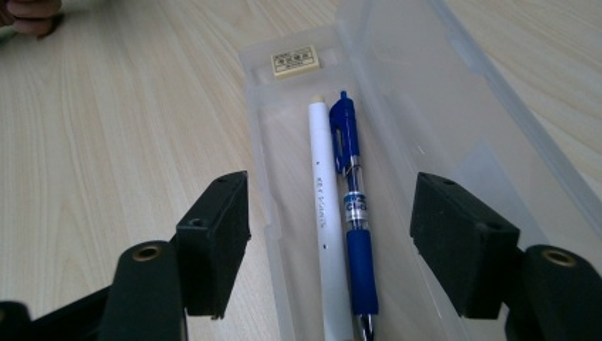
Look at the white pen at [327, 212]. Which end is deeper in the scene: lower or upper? Upper
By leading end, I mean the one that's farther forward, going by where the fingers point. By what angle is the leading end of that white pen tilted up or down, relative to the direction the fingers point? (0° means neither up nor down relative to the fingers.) 44 degrees up
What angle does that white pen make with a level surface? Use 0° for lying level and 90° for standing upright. 1 degree
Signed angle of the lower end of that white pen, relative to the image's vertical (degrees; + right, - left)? 5
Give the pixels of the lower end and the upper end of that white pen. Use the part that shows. [338, 340] and [318, 96]
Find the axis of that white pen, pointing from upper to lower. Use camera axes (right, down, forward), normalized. (0.04, 0.88, -0.47)
